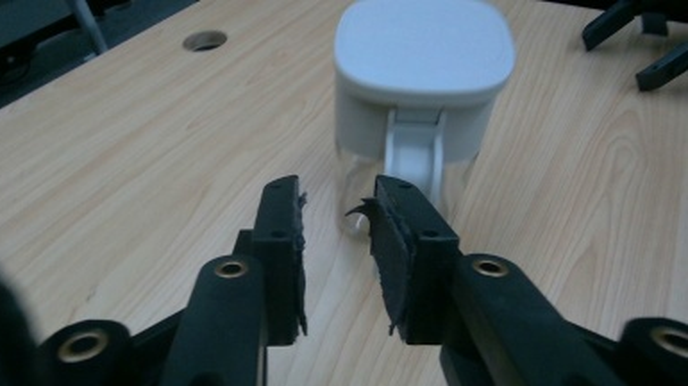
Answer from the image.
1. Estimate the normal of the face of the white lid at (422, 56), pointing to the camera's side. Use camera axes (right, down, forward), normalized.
x=0.02, y=-0.64, z=-0.77
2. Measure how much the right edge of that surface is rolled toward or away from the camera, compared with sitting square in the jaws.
toward by 3 degrees
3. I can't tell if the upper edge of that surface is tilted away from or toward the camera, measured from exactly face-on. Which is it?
away
